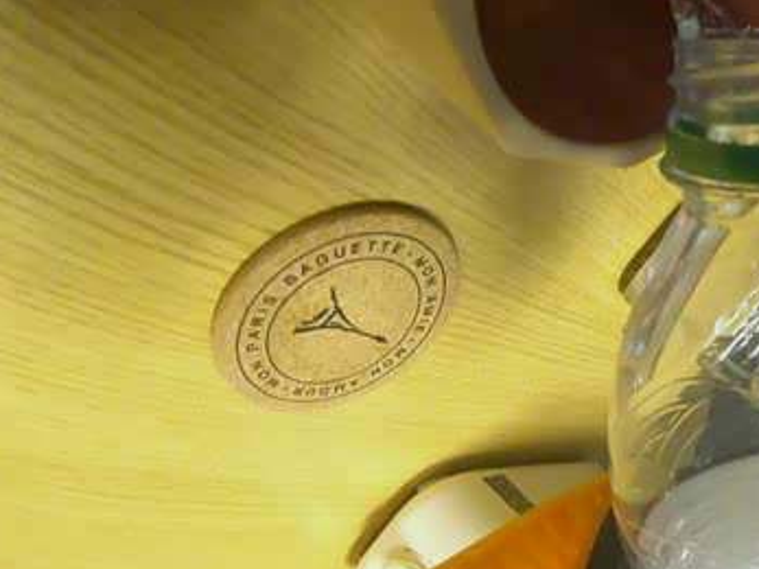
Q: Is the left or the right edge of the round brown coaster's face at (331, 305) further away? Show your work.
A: Normal (right, down, forward): [0.54, 0.56, -0.63]
Result: The right edge
